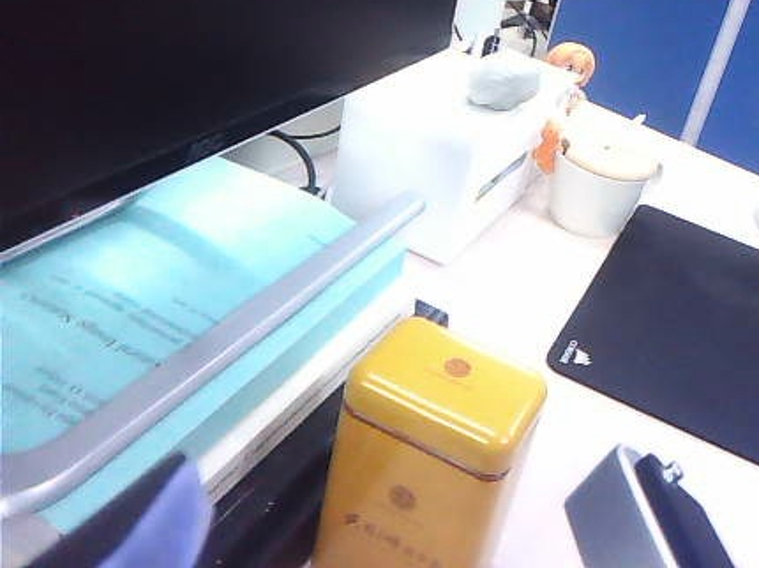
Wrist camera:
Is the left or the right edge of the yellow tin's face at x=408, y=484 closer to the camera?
the right edge
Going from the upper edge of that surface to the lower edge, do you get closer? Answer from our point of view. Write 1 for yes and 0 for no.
0
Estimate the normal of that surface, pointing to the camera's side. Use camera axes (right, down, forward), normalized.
[-0.50, 0.45, -0.74]
